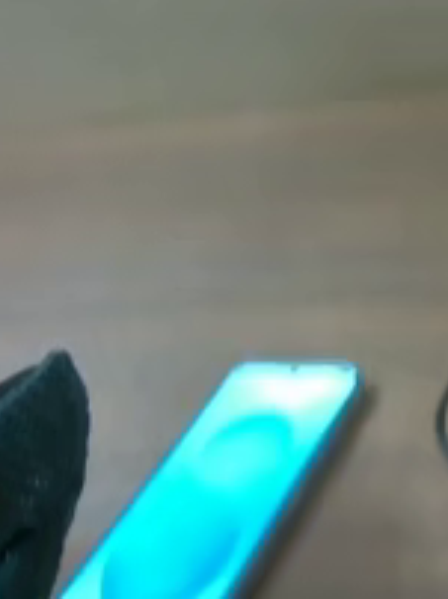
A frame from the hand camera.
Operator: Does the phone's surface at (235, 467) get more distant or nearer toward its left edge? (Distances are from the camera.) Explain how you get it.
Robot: Normal (right, down, forward): (-0.35, -0.80, -0.49)
Result: More distant
